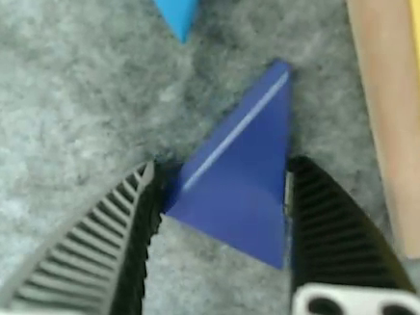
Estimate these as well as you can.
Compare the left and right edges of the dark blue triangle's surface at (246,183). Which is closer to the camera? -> The left edge.
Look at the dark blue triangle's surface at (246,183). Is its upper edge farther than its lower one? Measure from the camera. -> No.
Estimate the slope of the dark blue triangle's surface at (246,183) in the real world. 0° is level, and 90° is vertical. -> 2 deg.
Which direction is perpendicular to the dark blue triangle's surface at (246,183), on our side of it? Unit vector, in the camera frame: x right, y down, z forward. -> x=0.08, y=0.56, z=-0.82
